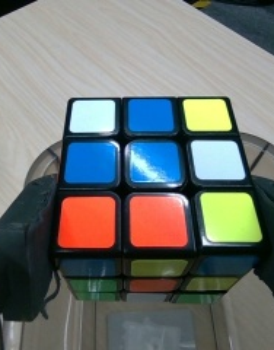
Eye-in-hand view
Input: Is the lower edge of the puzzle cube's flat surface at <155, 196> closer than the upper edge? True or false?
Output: True
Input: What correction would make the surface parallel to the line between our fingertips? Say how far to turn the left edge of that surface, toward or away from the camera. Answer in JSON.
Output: {"turn": "toward", "degrees": 1}
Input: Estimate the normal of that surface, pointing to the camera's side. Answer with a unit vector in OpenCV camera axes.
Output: x=0.03, y=-0.54, z=-0.84
